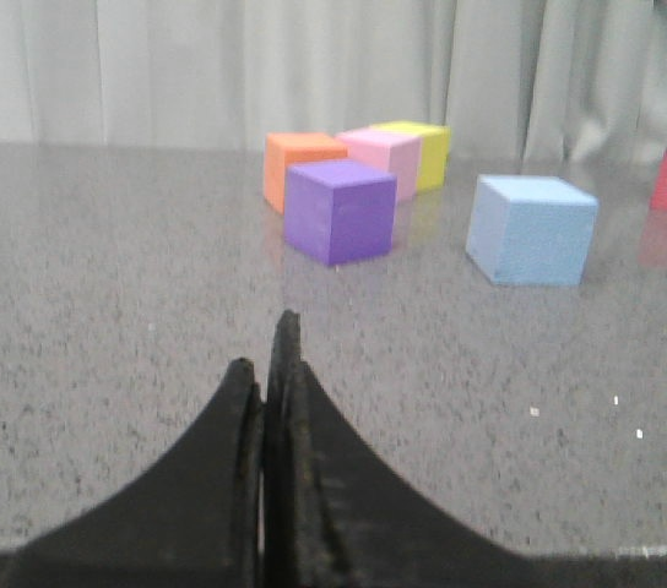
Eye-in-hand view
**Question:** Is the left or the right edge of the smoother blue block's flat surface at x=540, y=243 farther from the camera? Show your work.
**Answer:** Normal (right, down, forward): [0.10, 0.41, -0.90]
Result: the right edge

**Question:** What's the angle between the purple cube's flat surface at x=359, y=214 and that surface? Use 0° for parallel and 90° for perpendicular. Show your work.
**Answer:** Normal (right, down, forward): [0.59, 0.37, -0.72]
Other normal: [0.10, 0.41, -0.90]
Result: 31°

